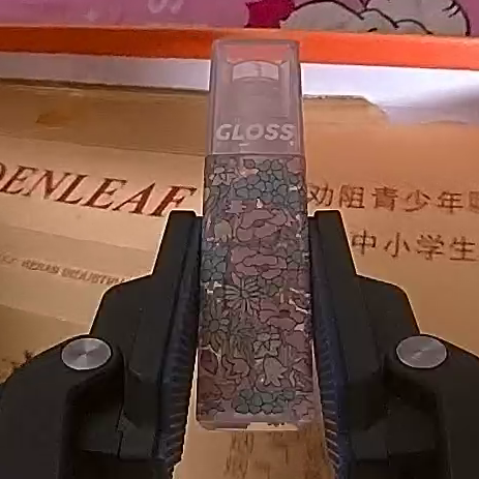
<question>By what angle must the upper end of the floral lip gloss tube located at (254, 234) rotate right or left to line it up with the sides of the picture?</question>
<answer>Turn it left by 1°</answer>
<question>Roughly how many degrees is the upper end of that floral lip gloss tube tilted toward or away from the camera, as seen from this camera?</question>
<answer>Away from the camera by 32°</answer>
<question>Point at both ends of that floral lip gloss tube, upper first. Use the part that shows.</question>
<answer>(256, 38) and (252, 427)</answer>
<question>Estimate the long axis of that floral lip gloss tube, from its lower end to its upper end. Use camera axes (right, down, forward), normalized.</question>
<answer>[0.02, -0.88, 0.47]</answer>
